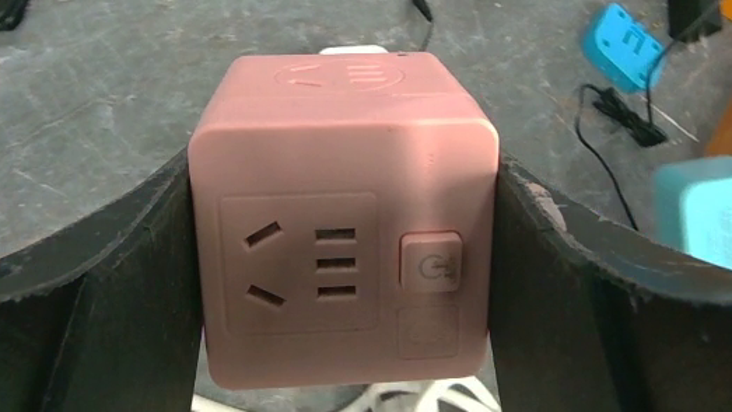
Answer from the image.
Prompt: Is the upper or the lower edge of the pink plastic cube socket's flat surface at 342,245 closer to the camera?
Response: Upper

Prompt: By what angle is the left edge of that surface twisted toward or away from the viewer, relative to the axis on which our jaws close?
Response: Toward by 3 degrees

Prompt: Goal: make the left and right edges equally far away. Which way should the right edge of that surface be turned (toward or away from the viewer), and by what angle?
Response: Turn it toward the viewer by 2 degrees

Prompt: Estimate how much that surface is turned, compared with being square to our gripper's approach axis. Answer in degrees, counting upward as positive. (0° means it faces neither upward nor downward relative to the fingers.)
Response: 37

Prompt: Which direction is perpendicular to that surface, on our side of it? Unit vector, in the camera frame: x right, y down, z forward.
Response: [0.07, 0.43, -0.90]

